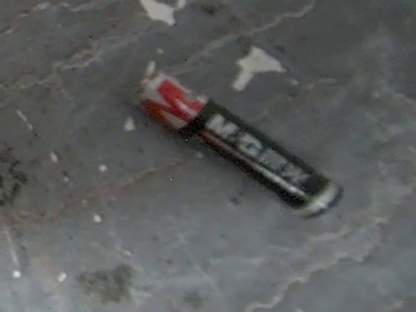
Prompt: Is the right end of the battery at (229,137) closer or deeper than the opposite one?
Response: deeper

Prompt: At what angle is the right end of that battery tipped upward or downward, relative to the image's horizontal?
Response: 33 degrees downward

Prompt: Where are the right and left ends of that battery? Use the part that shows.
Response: (334,204) and (143,81)

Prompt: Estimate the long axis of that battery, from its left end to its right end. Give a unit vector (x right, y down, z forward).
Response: (0.74, 0.60, 0.30)

